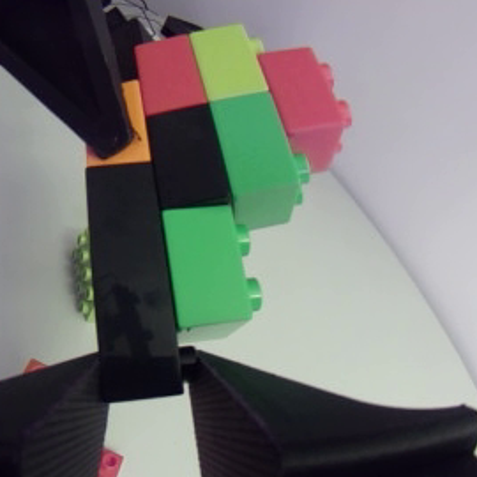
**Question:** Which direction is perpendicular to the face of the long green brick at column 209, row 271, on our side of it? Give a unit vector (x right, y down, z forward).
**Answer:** [0.19, -0.39, -0.90]

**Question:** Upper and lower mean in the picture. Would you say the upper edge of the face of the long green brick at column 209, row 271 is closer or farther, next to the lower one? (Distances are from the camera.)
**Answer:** farther

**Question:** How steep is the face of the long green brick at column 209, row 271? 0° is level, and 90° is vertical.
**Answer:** 33 degrees

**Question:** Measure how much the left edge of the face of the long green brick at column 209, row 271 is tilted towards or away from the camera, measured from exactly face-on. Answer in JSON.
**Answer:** {"direction": "towards", "degrees": 8}

